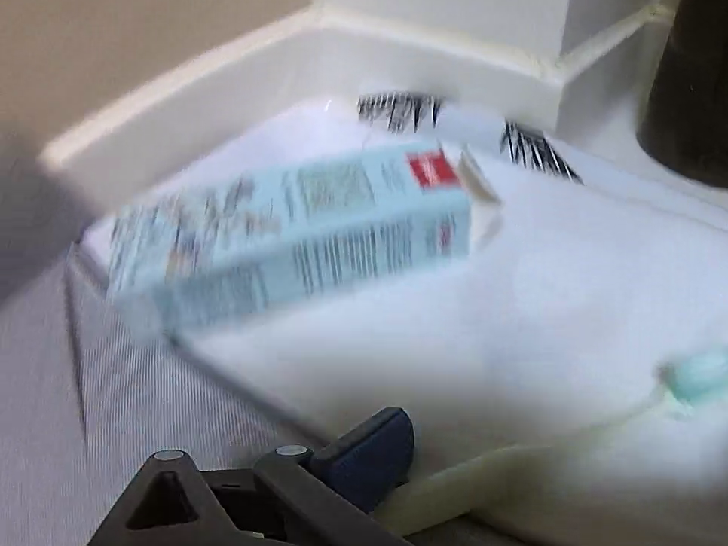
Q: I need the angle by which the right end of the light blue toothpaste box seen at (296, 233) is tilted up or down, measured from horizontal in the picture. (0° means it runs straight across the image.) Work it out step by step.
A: Ends: right (493, 189); left (107, 287)
Result: up by 14 deg
